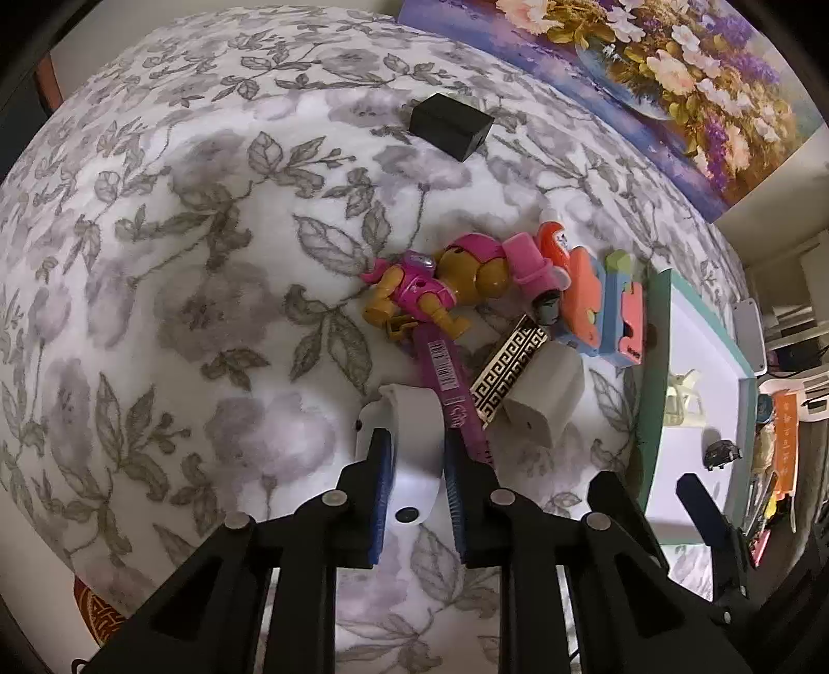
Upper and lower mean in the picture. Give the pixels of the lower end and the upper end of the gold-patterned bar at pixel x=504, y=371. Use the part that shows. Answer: x=470, y=421 and x=536, y=320
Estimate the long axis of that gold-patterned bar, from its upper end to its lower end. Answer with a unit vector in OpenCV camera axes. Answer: x=-0.60, y=0.72, z=-0.35
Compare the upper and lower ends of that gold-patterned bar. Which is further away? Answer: The upper end.
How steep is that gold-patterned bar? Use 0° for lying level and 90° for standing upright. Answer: 1°.
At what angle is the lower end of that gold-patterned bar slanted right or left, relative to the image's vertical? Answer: Left by 33°.
